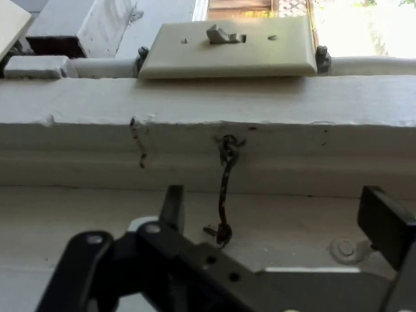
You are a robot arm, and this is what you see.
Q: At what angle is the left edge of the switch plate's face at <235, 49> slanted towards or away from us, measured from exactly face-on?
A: 7° away
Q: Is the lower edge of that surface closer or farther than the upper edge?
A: Closer
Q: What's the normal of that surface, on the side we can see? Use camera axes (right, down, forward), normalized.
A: [-0.13, -0.61, -0.78]
